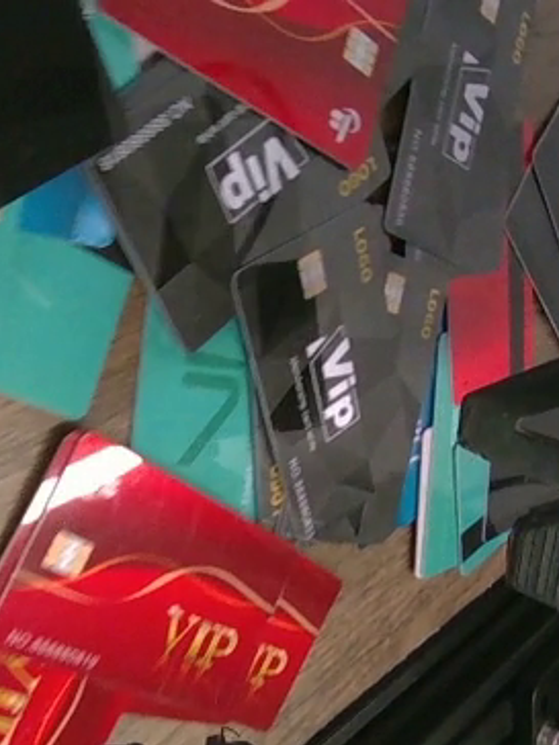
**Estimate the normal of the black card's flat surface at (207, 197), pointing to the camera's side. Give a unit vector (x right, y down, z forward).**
(0.70, 0.14, -0.70)

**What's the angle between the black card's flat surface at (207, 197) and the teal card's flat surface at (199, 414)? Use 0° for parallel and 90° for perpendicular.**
2°

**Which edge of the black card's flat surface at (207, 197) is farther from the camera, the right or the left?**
right

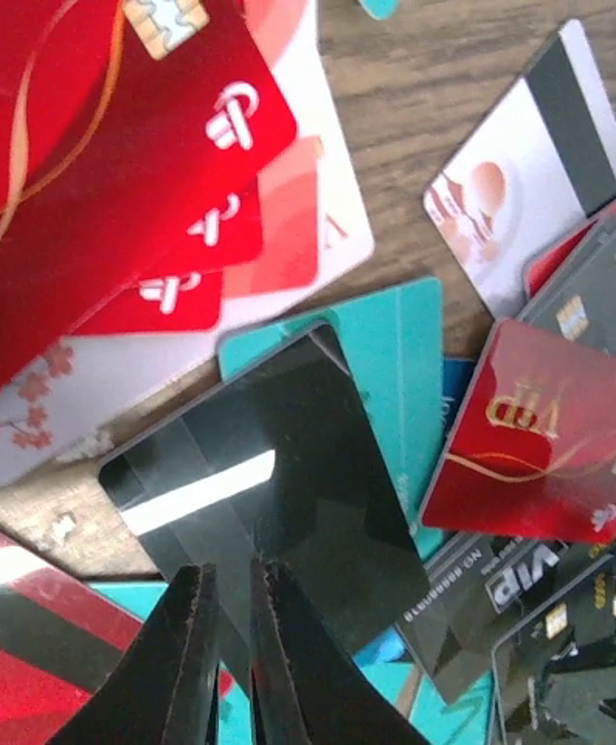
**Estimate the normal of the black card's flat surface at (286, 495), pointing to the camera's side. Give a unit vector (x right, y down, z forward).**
(0.51, 0.30, -0.81)

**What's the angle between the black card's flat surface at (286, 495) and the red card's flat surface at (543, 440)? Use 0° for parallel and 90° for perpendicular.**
1°

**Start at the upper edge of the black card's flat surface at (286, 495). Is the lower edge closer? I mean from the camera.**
no

